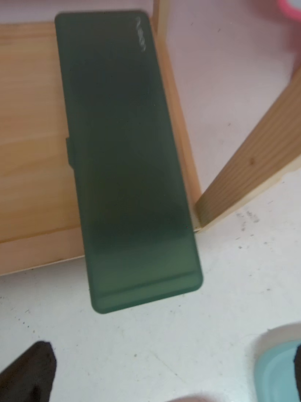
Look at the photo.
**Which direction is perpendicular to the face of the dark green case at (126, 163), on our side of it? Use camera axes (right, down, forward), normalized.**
x=0.04, y=-0.25, z=-0.97

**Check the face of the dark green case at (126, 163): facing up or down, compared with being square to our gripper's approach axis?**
Up

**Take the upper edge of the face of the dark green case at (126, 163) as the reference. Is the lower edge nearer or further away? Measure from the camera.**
Nearer

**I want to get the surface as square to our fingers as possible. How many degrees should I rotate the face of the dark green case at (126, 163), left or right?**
Turn it left by 10 degrees

